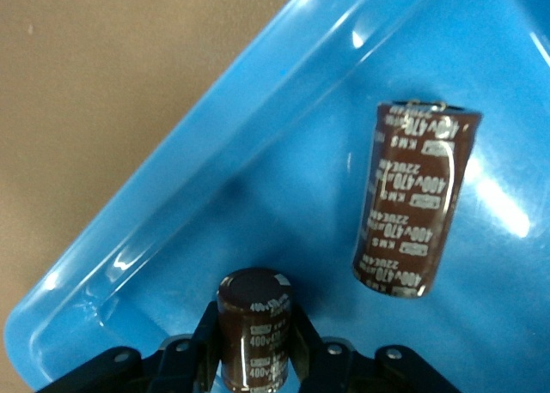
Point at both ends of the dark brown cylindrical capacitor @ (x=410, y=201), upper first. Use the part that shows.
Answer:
(x=428, y=102) and (x=393, y=295)
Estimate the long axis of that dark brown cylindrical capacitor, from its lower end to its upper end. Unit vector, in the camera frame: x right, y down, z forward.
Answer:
[0.01, -0.93, -0.36]
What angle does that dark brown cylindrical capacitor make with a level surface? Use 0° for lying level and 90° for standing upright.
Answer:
0 deg.
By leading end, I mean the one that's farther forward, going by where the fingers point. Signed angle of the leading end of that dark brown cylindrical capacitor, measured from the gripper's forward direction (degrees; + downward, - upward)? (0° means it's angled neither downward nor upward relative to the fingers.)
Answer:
72
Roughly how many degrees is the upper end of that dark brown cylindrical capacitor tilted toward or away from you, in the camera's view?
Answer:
21 deg toward.
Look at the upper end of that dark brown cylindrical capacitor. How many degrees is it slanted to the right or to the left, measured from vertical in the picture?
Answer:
10 deg right.
